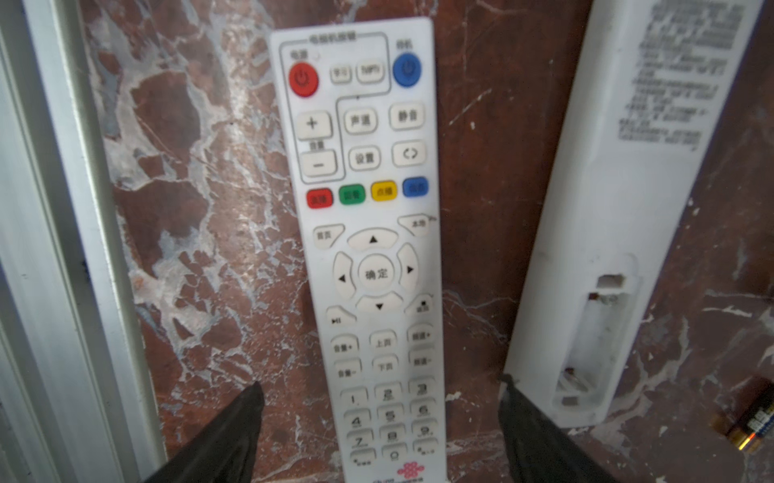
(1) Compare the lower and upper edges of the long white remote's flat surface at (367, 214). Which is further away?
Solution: The lower edge
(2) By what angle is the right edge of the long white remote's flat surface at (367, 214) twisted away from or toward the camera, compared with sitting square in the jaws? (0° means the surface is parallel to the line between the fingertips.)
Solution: 4 degrees away from the camera
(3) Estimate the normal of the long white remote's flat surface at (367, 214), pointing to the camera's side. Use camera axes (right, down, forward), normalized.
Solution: (0.12, 0.27, -0.96)
